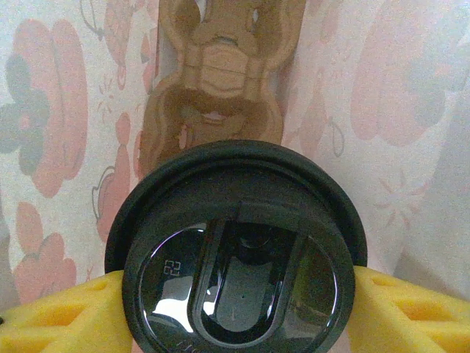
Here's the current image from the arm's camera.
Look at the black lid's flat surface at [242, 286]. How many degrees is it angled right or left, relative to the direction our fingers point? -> right by 3°
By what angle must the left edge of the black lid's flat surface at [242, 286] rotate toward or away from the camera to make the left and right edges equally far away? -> turn it away from the camera by 5°
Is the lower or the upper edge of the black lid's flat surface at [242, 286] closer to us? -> the upper edge
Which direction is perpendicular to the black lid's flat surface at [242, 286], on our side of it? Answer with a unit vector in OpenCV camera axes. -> x=0.05, y=0.27, z=-0.96
